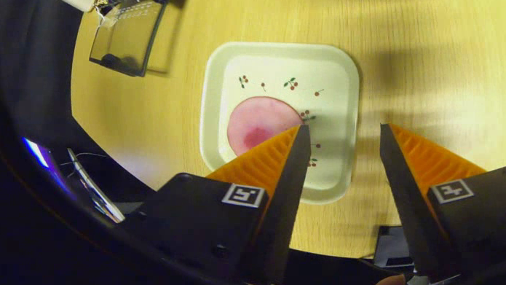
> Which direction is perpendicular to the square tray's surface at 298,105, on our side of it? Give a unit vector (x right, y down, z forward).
x=-0.57, y=0.22, z=-0.79
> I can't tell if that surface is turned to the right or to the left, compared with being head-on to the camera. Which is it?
Left
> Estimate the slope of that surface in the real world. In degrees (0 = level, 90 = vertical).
2°
